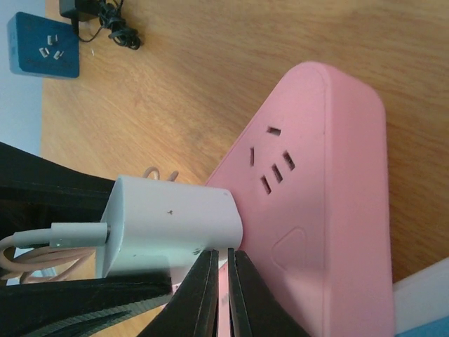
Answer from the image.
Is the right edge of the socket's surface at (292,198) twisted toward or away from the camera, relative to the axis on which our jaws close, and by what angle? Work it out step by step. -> Normal (right, down, forward): x=-0.82, y=-0.18, z=-0.54
Line between the fingertips: x=1.00, y=0.00, z=0.00
Result: 55 deg toward
